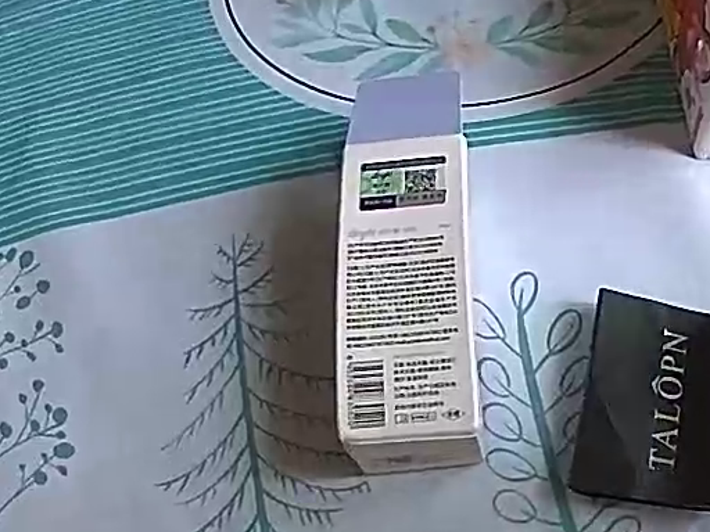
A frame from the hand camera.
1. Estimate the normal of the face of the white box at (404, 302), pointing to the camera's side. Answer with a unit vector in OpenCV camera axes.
[-0.19, -0.44, -0.88]
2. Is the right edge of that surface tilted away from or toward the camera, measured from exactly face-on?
toward the camera
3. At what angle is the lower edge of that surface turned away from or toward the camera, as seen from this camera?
24 deg toward the camera
